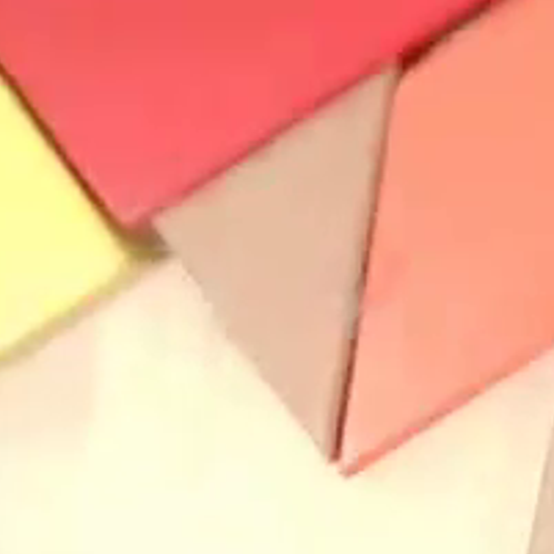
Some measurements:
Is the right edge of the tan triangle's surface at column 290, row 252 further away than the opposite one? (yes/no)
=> no
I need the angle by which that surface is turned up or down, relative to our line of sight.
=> 2 deg down
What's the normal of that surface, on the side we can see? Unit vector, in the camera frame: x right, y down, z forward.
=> (-0.29, 0.05, -0.96)
